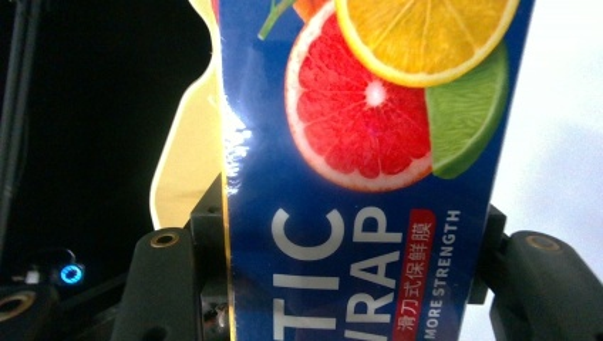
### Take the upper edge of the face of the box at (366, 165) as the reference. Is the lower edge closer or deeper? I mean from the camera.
deeper

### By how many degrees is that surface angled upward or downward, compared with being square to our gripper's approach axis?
0°

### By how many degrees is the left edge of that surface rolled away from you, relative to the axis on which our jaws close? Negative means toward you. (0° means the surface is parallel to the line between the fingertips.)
2

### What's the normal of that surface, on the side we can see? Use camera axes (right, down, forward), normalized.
(-0.02, 0.30, -0.95)

